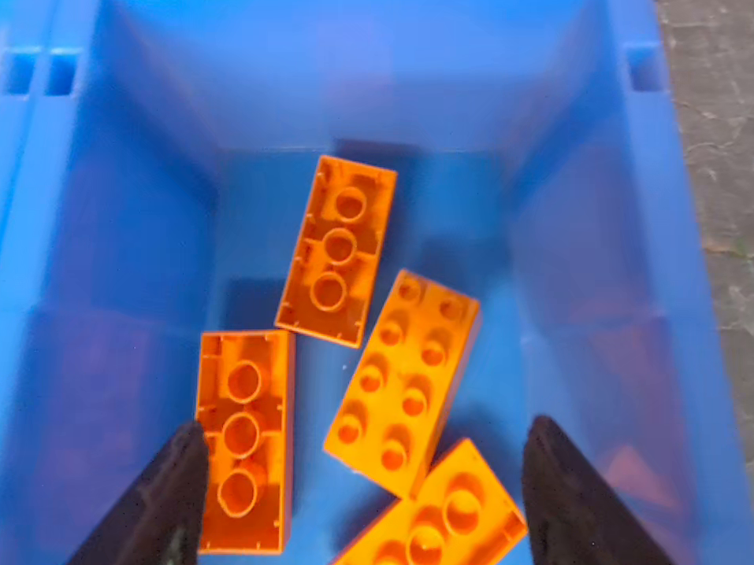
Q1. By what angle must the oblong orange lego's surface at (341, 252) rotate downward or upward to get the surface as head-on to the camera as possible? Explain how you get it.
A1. Normal (right, down, forward): x=-0.03, y=-0.10, z=-0.99
Result: turn it 9 deg downward

